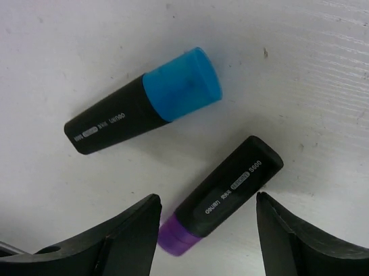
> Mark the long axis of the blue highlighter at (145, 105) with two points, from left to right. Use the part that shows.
(70, 142) and (214, 70)
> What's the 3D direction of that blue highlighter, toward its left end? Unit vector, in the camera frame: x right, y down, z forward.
x=-0.78, y=0.30, z=0.54
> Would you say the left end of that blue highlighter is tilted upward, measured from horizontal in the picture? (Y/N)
N
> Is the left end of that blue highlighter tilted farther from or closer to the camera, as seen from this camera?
farther from the camera
